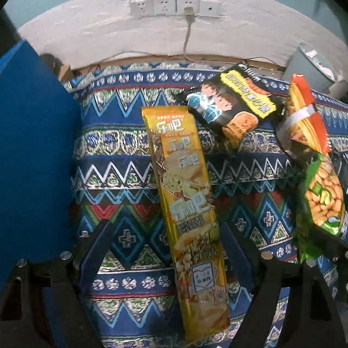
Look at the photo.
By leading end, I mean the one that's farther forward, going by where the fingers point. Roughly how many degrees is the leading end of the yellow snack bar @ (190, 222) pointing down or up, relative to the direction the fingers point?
Up by 62°.
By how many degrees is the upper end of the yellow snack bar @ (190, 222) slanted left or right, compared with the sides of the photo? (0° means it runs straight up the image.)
Left by 10°.
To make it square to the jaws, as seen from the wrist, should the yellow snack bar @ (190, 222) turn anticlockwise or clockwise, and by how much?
Turn it clockwise by 11°.
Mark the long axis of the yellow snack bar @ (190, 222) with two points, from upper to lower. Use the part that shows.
(165, 102) and (207, 341)
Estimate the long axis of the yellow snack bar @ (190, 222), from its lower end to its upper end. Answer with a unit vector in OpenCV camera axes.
[-0.18, -0.96, 0.22]
